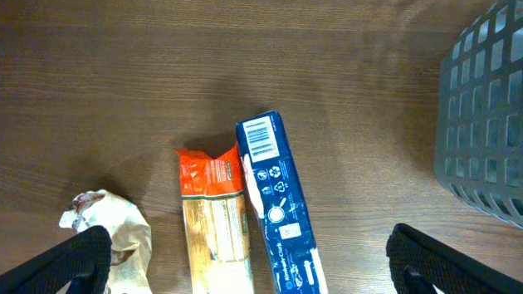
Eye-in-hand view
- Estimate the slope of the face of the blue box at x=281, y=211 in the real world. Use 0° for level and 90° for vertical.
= 1 degree
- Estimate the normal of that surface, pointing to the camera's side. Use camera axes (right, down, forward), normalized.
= x=-0.04, y=-0.02, z=-1.00
